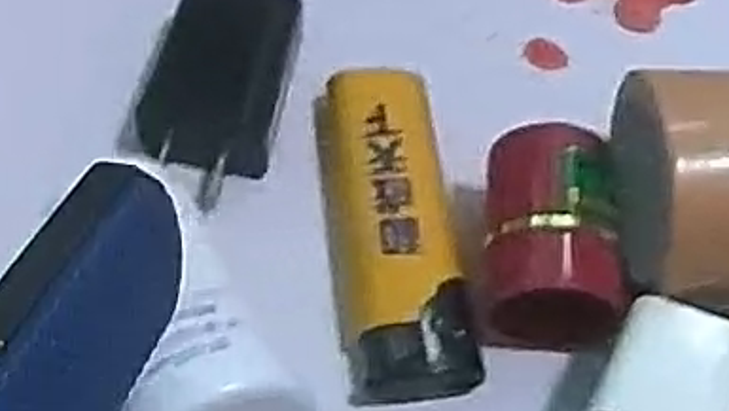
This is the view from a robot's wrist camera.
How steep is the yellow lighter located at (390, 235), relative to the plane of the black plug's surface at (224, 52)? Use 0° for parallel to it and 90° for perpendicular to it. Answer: 1 degree
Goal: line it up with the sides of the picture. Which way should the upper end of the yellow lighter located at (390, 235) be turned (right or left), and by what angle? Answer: Turn it right by 8 degrees
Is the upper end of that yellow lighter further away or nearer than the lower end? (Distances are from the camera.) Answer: Further away
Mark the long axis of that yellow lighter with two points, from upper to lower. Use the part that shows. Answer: (369, 67) and (416, 403)
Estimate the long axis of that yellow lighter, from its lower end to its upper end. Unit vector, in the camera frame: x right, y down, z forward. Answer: x=-0.09, y=-0.85, z=0.53
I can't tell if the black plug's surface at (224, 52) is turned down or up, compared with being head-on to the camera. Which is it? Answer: Up
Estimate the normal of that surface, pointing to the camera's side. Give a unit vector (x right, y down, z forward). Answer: x=0.01, y=-0.54, z=-0.84
